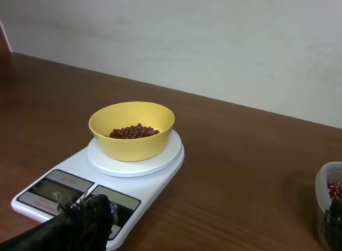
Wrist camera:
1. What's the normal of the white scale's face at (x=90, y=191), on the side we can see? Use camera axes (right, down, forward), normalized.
[-0.06, -0.81, -0.58]
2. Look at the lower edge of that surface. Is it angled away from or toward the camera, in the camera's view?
Toward the camera
